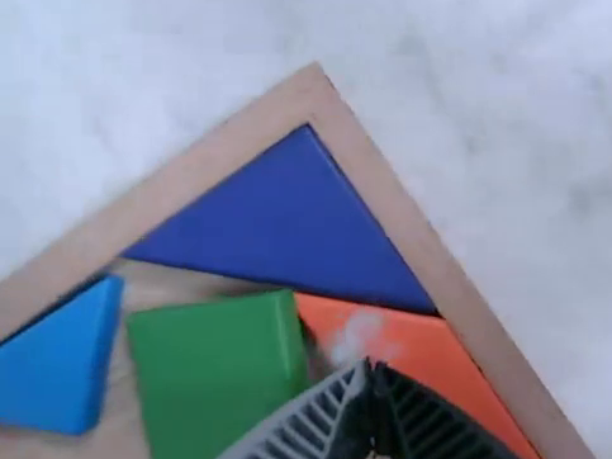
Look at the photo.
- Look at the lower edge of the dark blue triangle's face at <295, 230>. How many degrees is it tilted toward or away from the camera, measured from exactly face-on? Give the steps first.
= Normal (right, down, forward): x=-0.12, y=-0.09, z=-0.99
Result: Toward the camera by 5°.
